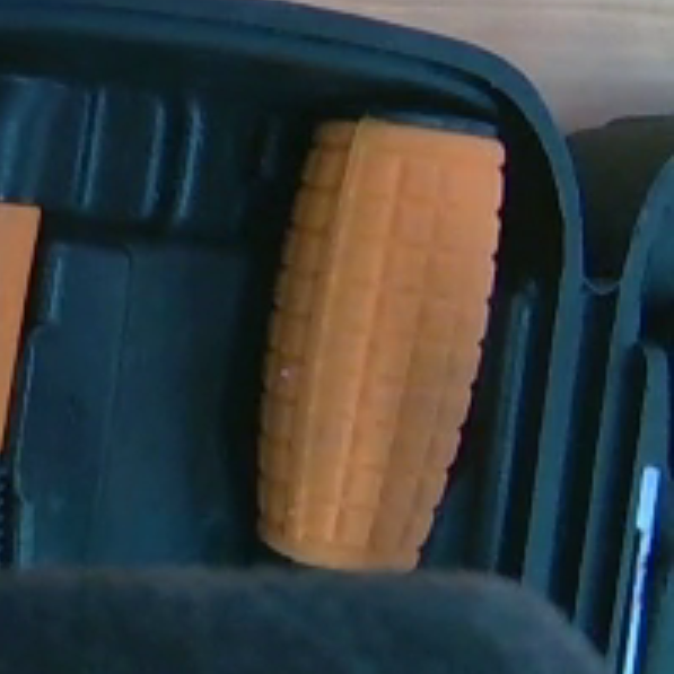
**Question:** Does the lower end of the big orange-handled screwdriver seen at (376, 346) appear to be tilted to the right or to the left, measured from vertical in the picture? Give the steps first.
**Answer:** Ends: lower (326, 568); upper (425, 124)
Result: left

